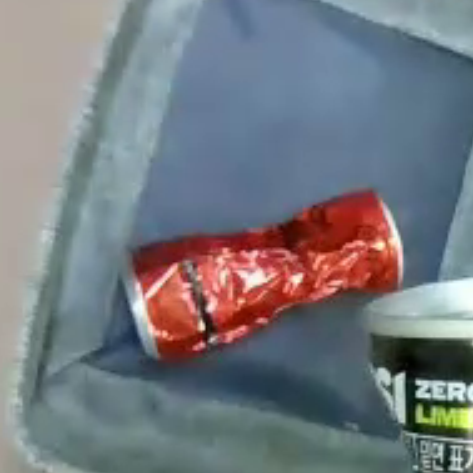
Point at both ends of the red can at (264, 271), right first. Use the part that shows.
(396, 226) and (134, 319)
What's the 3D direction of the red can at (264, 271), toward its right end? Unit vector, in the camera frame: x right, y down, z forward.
(0.94, -0.32, 0.09)
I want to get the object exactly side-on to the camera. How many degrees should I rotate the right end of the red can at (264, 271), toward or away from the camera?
turn it 6° toward the camera
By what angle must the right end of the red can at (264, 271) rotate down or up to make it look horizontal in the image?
turn it 20° down
